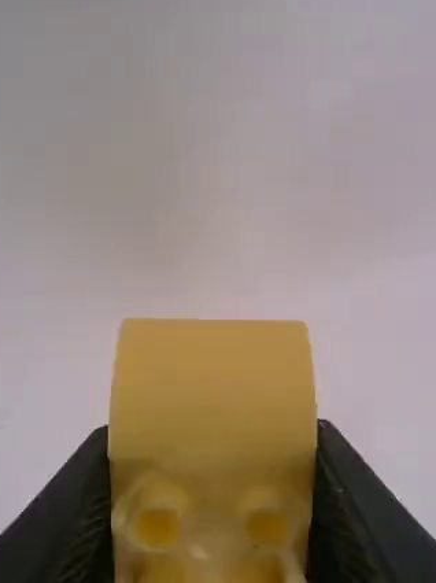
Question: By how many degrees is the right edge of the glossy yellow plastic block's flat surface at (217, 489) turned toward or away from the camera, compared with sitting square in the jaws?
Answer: 1 degree away

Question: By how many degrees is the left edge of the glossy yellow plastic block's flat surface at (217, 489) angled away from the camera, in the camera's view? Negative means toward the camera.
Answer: -2

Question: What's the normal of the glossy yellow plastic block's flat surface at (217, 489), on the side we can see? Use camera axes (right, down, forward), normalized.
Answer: x=0.03, y=0.04, z=-1.00

